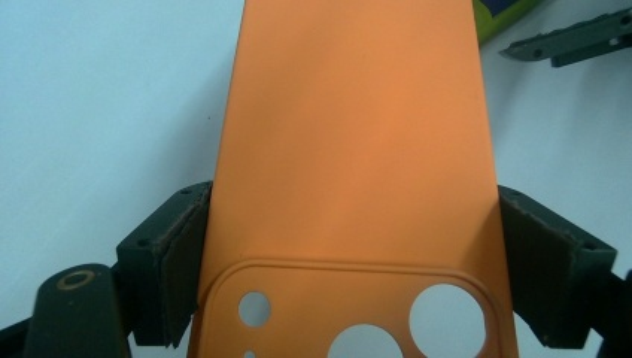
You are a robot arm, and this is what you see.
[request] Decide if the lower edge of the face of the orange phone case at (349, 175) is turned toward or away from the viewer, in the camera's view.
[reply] Toward the viewer.
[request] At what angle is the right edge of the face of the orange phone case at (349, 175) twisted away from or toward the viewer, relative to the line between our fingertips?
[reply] Toward the viewer by 1°.
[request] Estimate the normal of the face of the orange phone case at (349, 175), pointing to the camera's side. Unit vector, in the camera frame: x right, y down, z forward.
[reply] [-0.01, -0.25, -0.97]
